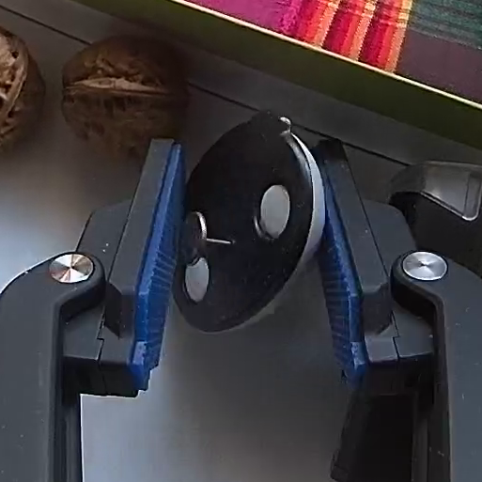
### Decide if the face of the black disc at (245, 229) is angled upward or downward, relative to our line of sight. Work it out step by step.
Normal (right, down, forward): [-0.76, -0.16, -0.63]
Result: Upward

